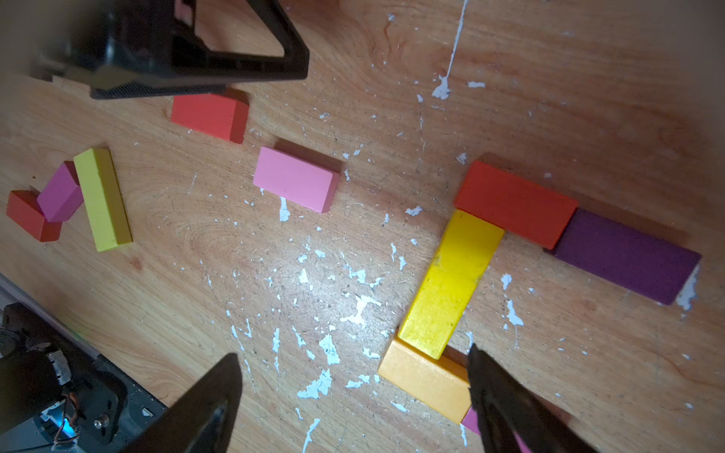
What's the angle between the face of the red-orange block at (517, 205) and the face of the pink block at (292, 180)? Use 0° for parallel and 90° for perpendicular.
1 degree

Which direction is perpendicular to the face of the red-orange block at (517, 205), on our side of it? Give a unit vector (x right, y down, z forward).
x=-0.24, y=0.10, z=-0.97

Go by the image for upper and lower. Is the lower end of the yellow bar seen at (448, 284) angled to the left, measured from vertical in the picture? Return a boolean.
True

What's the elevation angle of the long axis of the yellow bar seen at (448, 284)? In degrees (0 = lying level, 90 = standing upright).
0 degrees

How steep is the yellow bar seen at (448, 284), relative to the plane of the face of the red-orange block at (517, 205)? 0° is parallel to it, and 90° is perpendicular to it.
0 degrees

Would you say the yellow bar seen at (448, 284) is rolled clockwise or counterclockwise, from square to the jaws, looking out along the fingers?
Clockwise

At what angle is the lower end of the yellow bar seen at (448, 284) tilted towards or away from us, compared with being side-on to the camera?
Away from us by 14 degrees

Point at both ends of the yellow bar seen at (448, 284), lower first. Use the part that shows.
(418, 351) and (478, 218)

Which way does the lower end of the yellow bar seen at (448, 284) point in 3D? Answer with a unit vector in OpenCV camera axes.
x=-0.37, y=0.91, z=0.19

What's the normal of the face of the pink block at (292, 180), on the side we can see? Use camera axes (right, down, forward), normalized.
x=-0.24, y=0.12, z=-0.96

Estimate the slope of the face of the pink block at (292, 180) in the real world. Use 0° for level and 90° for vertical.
1 degree

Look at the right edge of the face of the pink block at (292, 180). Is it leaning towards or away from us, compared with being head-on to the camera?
Towards us

